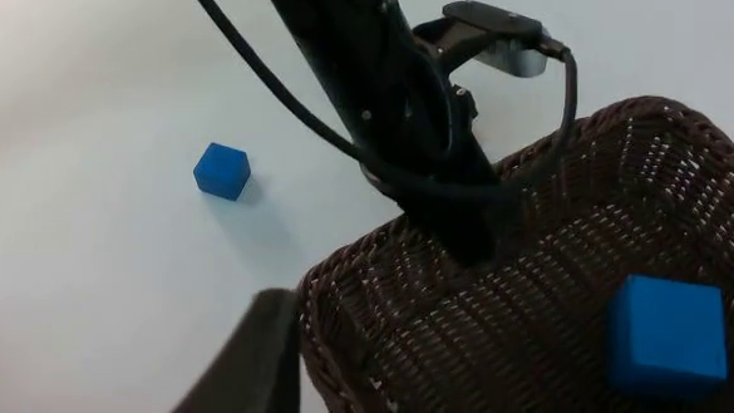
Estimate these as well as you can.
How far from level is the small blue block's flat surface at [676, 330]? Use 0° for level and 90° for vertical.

2°

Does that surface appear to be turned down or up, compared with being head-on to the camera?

up

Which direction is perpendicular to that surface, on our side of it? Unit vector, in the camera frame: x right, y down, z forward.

[0.02, -0.51, -0.86]

